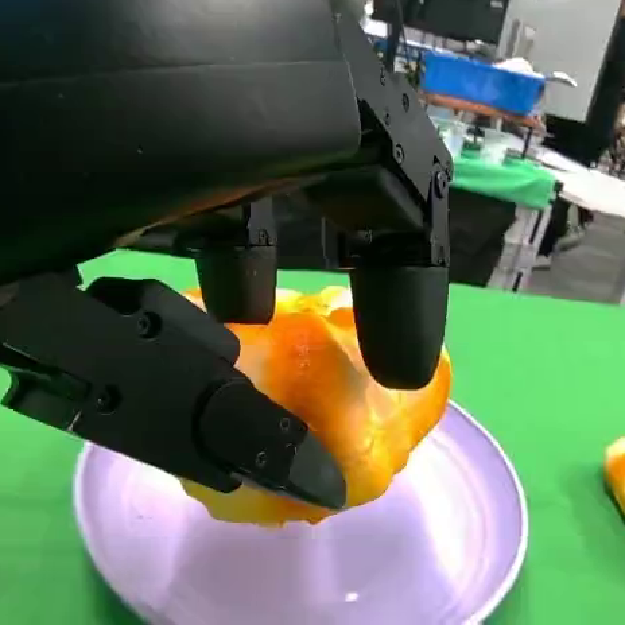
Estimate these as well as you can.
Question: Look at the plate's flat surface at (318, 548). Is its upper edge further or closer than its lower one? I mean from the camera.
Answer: further

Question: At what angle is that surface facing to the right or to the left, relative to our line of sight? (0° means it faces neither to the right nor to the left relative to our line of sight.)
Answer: 10° right

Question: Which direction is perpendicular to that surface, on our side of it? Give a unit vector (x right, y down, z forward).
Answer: x=0.14, y=-0.90, z=-0.42

